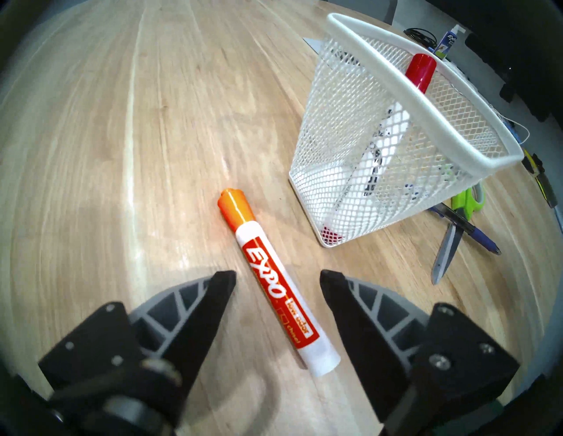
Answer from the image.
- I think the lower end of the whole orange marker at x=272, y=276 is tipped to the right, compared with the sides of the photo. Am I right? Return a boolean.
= true
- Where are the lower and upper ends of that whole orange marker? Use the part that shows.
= x=327, y=372 and x=225, y=189
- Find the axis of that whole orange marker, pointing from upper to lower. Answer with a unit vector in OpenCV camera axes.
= (0.50, 0.81, -0.31)
